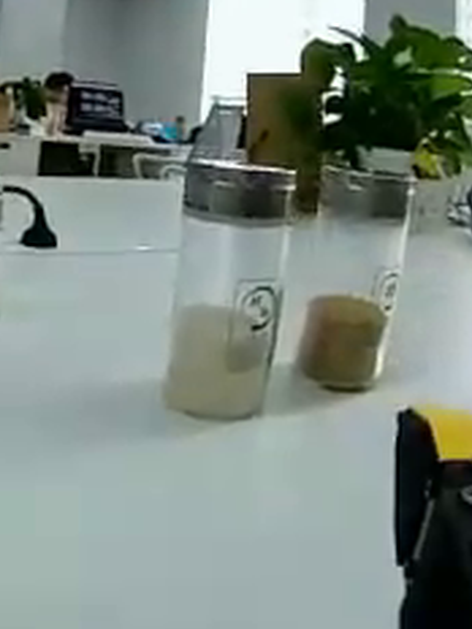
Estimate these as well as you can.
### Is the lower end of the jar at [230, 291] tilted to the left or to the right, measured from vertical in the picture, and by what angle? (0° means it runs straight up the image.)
left by 8°

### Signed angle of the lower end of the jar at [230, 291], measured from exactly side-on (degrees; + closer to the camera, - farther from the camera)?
-16

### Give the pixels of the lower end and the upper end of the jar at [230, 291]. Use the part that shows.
[210, 417] and [245, 163]

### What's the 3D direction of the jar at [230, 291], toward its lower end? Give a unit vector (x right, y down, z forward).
[-0.13, 0.94, 0.30]

